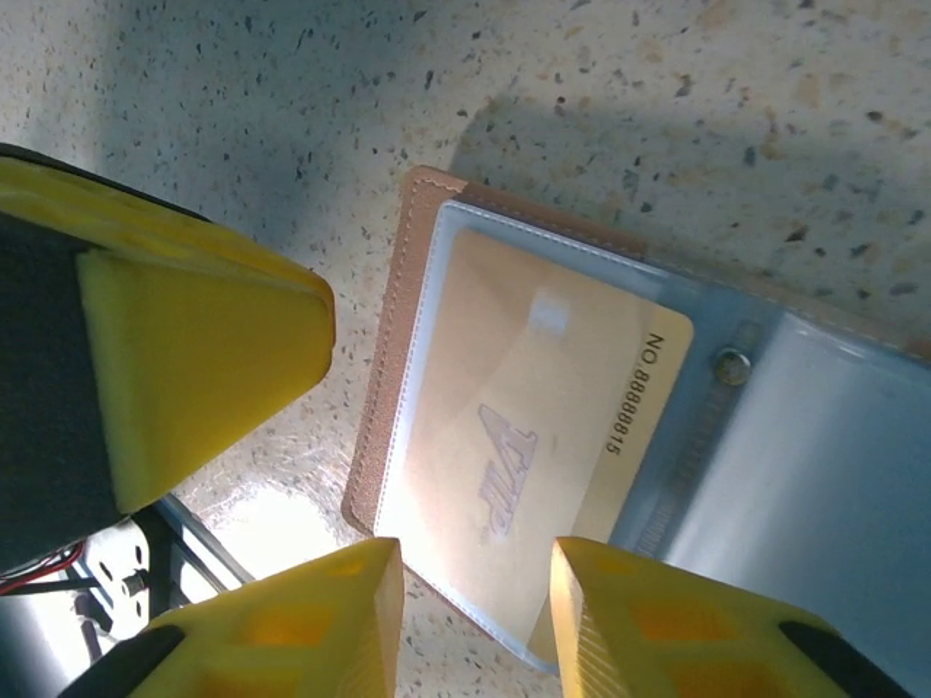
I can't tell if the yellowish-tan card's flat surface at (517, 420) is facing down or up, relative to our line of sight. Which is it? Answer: Down
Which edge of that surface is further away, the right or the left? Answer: Left
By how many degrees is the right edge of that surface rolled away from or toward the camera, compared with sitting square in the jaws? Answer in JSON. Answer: {"direction": "toward", "degrees": 37}
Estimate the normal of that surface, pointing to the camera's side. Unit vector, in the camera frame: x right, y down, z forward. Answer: [-0.61, 0.17, -0.78]
